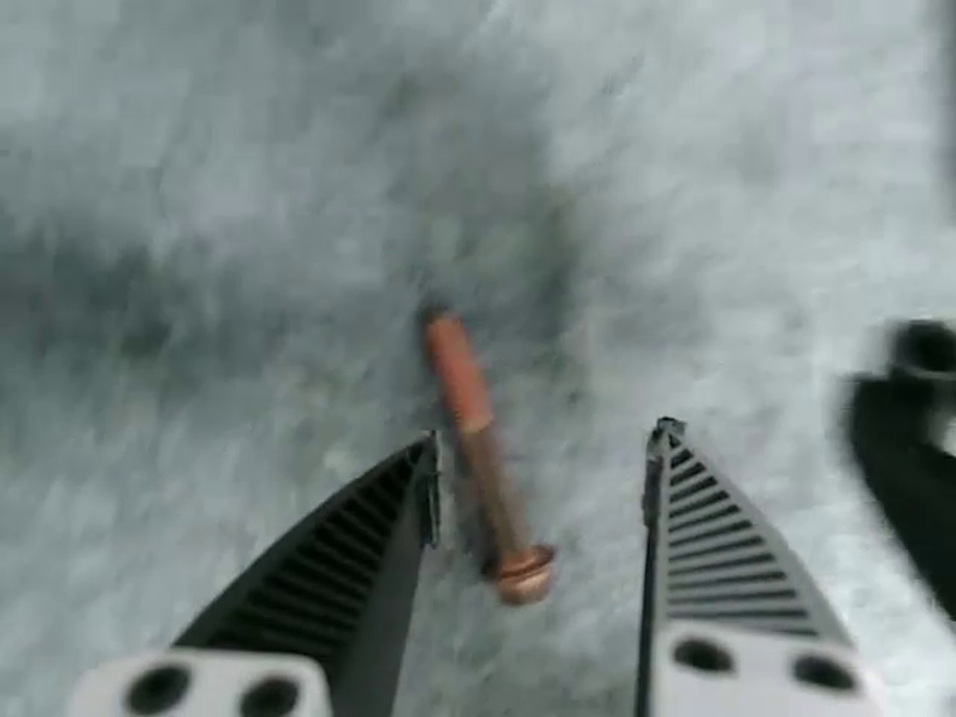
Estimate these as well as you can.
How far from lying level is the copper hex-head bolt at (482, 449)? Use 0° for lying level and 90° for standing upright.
1°
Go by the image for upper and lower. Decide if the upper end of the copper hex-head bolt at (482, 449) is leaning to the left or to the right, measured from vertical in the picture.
to the left
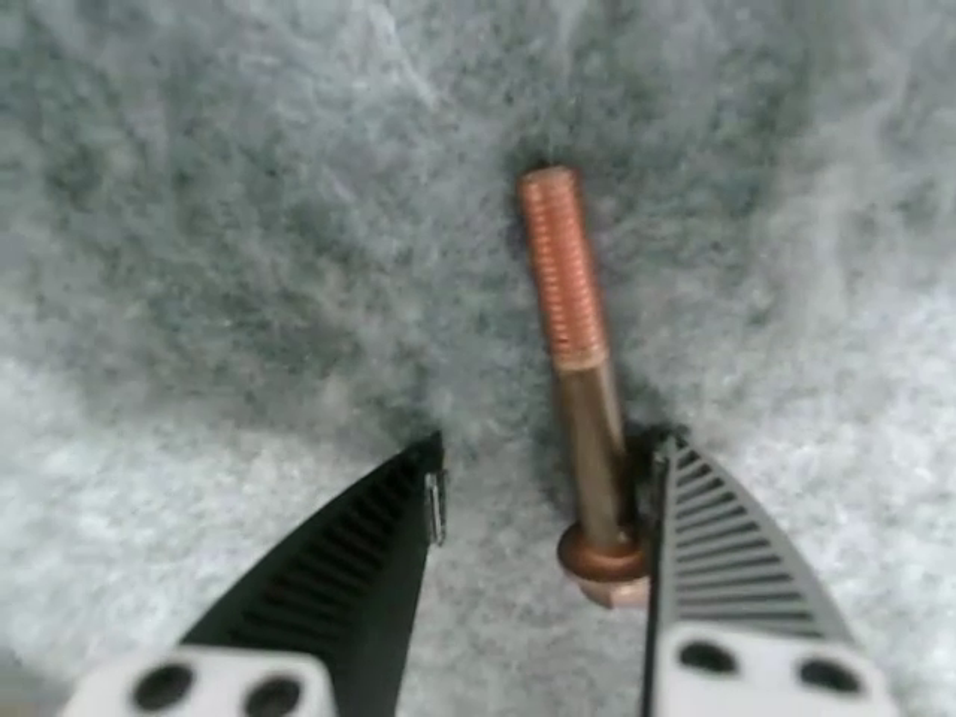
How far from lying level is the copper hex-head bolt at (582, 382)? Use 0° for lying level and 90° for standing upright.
6°
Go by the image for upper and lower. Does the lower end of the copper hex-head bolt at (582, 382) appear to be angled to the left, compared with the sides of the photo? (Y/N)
N
